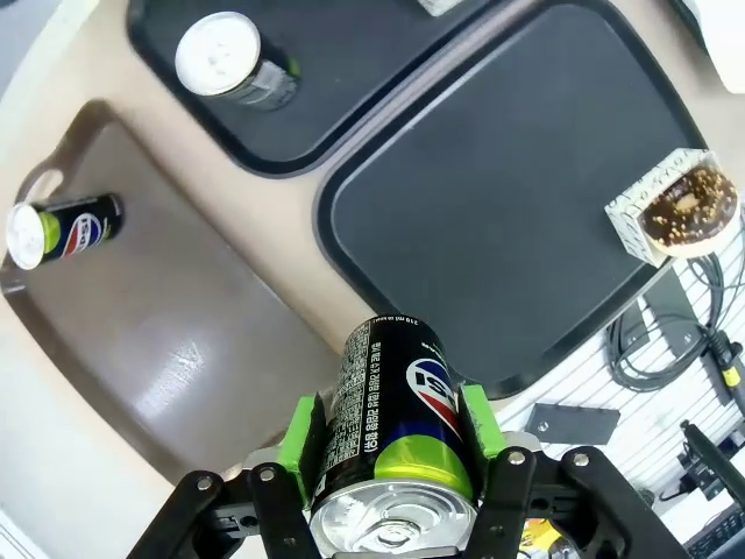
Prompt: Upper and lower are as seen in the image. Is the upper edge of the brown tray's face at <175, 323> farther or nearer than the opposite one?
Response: nearer

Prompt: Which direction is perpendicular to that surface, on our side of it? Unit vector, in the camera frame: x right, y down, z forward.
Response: x=-0.06, y=0.29, z=-0.96

